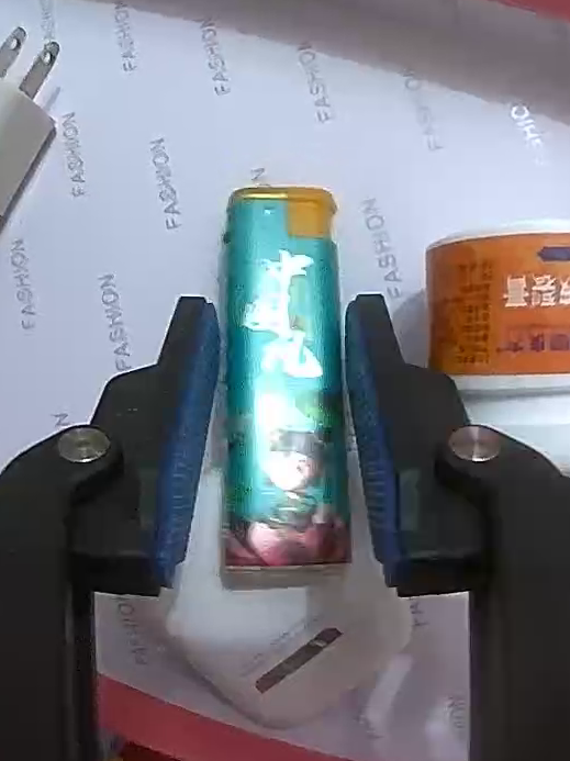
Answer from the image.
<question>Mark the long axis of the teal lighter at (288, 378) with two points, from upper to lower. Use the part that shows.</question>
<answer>(286, 187) and (290, 568)</answer>
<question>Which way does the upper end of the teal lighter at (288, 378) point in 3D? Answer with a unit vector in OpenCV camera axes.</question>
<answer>x=-0.01, y=-0.98, z=0.18</answer>
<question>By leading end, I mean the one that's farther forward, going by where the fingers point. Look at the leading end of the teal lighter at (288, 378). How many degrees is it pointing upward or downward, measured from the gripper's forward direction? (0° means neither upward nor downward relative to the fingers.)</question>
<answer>44° up</answer>
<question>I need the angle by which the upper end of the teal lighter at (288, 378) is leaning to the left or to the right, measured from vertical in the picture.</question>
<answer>1° left</answer>
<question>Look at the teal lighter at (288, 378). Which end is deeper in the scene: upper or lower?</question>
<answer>upper</answer>
